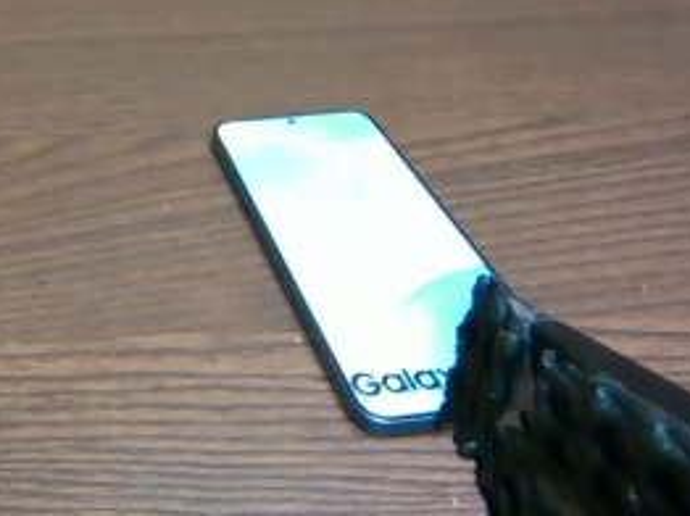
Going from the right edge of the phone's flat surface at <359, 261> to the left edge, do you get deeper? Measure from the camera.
Nope.
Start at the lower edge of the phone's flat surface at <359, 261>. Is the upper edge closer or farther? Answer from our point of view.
Farther.
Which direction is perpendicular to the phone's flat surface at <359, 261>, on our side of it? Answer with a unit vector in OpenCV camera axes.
(0.19, -0.71, -0.68)
